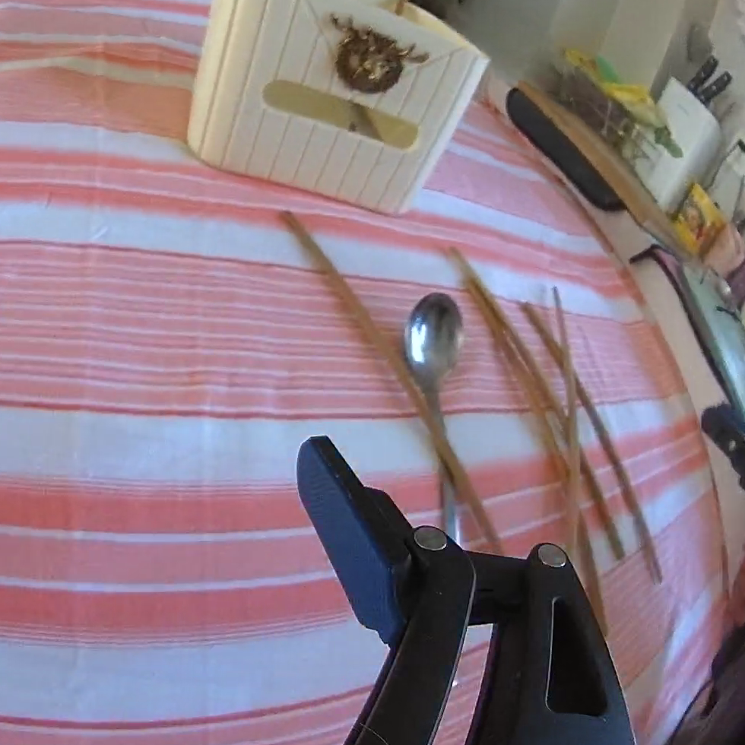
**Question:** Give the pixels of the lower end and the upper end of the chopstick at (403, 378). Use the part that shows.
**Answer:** (498, 555) and (283, 211)

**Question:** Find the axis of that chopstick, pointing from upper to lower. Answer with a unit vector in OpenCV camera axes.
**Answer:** (0.54, 0.81, -0.22)

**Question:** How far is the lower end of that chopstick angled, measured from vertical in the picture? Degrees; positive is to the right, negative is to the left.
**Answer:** 32

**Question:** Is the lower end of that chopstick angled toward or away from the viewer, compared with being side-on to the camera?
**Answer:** Toward

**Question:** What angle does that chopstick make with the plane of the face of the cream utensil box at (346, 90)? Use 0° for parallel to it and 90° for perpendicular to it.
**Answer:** 61 degrees

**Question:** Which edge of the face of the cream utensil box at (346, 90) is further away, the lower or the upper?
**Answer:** Lower

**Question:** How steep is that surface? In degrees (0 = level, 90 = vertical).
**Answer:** 90 degrees

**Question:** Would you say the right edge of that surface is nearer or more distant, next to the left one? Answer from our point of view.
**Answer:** More distant

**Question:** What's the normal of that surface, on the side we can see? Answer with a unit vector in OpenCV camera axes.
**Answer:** (0.13, 0.84, -0.52)

